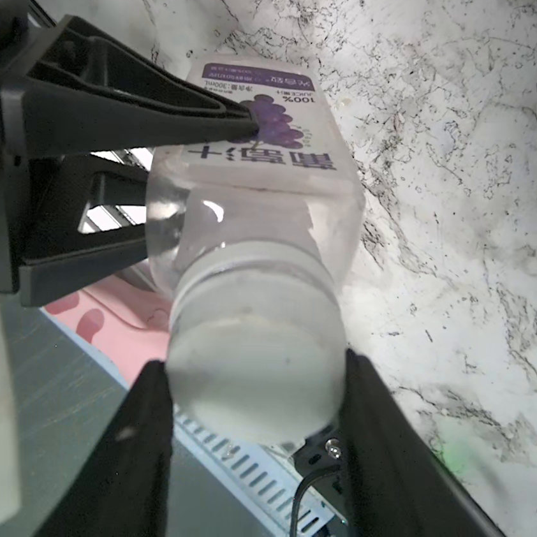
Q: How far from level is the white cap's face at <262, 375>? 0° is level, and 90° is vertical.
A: 7°.
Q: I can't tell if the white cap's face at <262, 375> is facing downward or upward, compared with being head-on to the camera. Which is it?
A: Downward.
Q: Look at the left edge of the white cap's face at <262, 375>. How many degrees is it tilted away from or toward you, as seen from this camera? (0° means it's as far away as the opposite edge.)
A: Away from me by 2°.
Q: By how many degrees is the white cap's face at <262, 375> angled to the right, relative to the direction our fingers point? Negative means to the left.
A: -1
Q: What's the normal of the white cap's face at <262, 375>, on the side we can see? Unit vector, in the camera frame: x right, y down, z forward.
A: x=-0.02, y=0.51, z=-0.86
